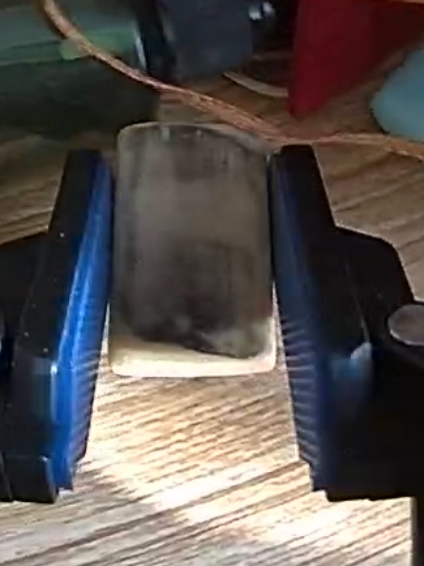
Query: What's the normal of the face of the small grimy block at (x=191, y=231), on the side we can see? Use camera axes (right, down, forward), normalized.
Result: (0.02, -0.27, -0.96)
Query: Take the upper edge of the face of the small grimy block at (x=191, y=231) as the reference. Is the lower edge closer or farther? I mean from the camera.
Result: closer
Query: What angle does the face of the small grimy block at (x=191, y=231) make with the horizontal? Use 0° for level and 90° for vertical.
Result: 6 degrees
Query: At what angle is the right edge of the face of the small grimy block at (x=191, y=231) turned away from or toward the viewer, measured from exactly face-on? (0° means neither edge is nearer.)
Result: 0 degrees
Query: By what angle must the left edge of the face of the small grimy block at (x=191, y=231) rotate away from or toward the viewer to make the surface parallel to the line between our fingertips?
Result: turn it 1 degree toward the viewer
